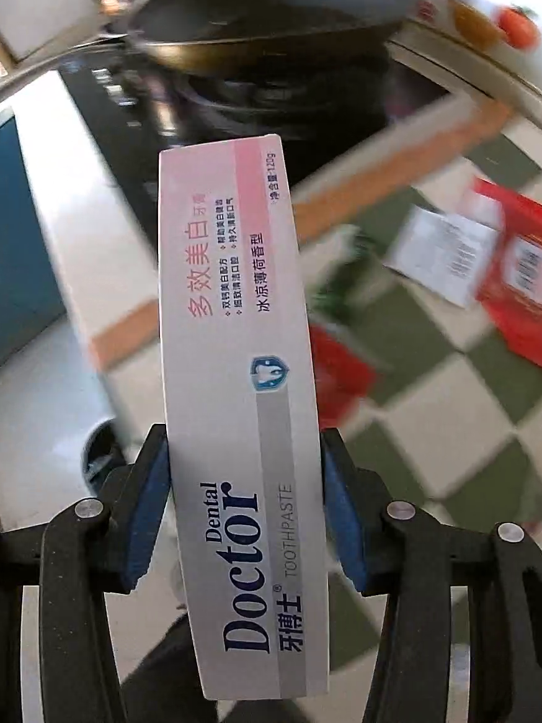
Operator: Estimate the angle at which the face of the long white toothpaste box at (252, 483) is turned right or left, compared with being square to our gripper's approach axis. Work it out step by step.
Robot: Normal (right, down, forward): (-0.04, -0.17, -0.98)
Fingers: (-0.07, -0.32, 0.95)
Result: 7° left
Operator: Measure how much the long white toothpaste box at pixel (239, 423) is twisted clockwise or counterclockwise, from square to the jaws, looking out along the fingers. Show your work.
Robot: Ends: upper (214, 138); lower (269, 701)
Axis, lower to upper (right, down, forward): (-0.11, -0.98, 0.16)
Fingers: (-0.07, -0.32, 0.95)
Result: 6° counterclockwise
